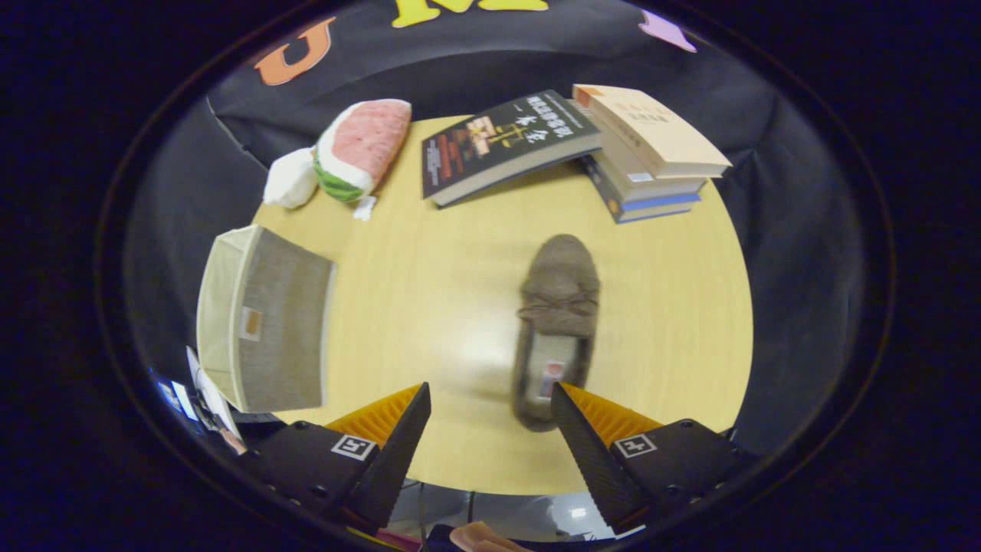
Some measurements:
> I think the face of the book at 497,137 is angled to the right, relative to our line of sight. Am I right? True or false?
False
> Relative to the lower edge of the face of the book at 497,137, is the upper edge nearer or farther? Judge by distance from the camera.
Farther
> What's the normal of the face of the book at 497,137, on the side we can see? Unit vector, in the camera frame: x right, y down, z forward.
[-0.43, -0.19, -0.88]
